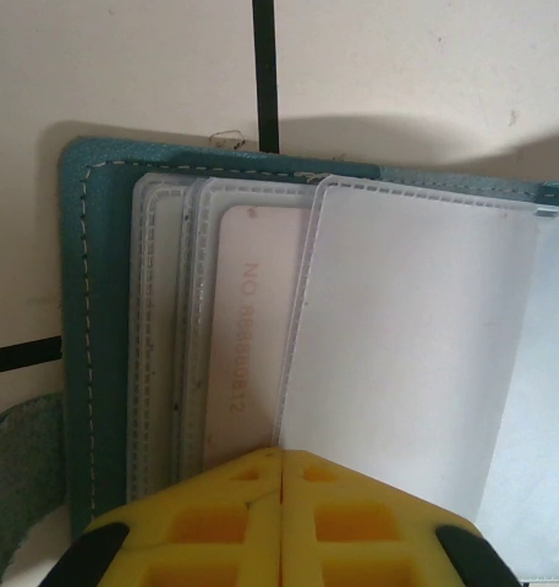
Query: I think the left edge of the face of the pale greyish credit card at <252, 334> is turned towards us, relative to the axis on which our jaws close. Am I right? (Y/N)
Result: Y
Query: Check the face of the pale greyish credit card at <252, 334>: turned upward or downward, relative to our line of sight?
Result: downward
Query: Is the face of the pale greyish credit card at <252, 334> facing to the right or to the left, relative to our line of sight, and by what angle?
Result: 20° to the right
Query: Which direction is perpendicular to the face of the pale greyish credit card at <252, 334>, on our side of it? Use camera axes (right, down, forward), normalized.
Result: x=0.38, y=0.25, z=-0.89
